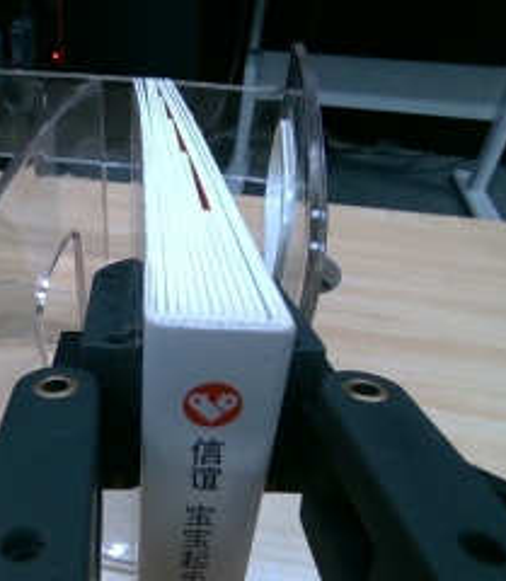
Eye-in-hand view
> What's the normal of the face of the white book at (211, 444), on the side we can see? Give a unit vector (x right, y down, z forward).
x=0.21, y=0.45, z=-0.87
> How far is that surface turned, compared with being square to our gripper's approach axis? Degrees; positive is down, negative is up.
9
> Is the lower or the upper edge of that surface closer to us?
upper
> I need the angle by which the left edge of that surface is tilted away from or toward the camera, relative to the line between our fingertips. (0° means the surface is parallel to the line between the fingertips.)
1 degree toward
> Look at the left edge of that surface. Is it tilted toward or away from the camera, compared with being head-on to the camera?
toward
